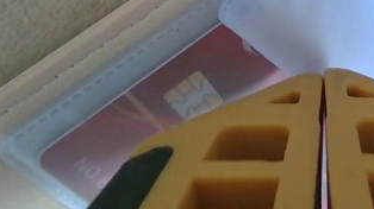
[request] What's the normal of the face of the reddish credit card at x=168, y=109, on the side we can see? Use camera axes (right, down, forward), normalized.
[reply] x=0.22, y=0.59, z=-0.77
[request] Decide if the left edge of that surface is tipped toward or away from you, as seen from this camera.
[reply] toward
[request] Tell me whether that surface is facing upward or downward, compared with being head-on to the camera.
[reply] down
